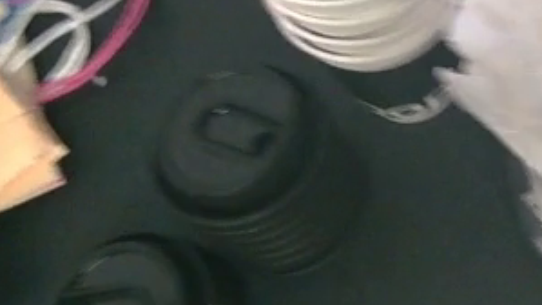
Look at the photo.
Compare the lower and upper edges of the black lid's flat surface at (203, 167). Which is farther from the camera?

upper

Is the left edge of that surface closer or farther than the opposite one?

farther

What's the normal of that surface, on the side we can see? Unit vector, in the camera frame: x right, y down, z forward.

(-0.32, -0.43, -0.84)

